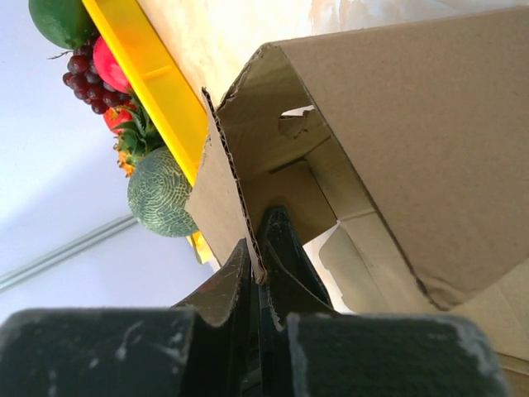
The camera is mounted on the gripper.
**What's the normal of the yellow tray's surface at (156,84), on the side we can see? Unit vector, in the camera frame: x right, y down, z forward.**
(0.43, -0.40, -0.81)

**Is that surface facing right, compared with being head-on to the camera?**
yep

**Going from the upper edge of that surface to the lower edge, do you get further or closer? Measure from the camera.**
closer

